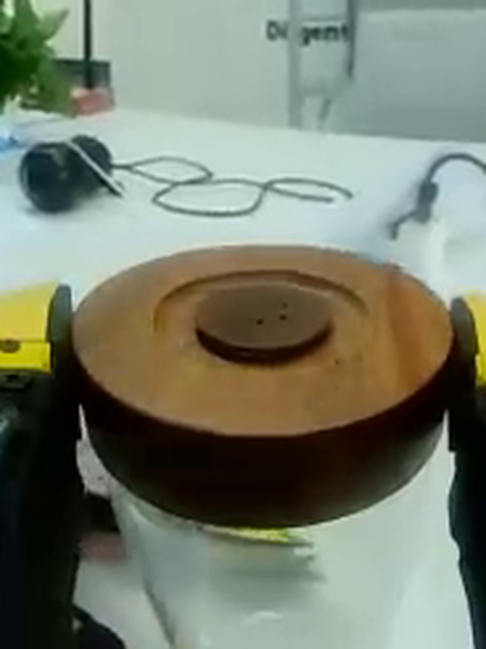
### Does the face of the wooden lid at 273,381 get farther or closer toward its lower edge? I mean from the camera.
Closer.

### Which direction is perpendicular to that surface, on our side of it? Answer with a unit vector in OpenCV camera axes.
(-0.01, -0.80, -0.61)

